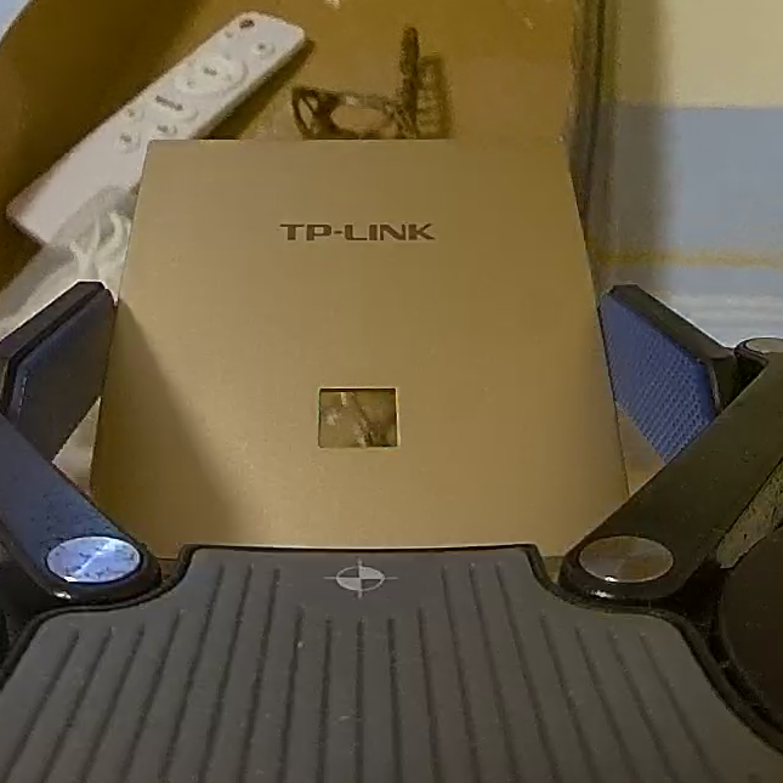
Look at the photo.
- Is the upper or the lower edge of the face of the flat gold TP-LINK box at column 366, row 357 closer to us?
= Lower.
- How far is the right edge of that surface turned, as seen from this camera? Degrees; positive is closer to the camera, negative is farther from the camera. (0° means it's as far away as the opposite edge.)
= -1
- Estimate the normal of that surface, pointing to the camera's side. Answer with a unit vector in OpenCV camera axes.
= x=0.04, y=-0.44, z=-0.90
